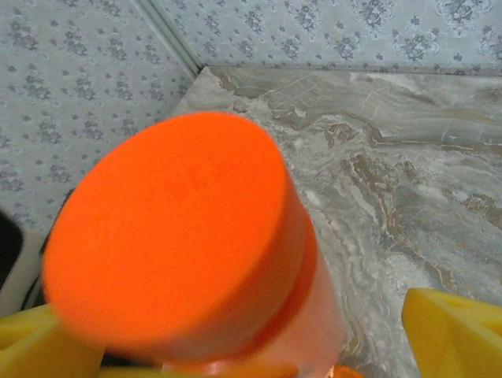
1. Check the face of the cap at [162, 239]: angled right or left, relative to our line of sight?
left
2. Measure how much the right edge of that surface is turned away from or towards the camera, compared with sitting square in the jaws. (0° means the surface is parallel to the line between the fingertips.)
towards by 14°
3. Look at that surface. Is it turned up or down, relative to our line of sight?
up
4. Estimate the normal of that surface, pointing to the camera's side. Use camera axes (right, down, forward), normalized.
[-0.26, -0.55, -0.79]
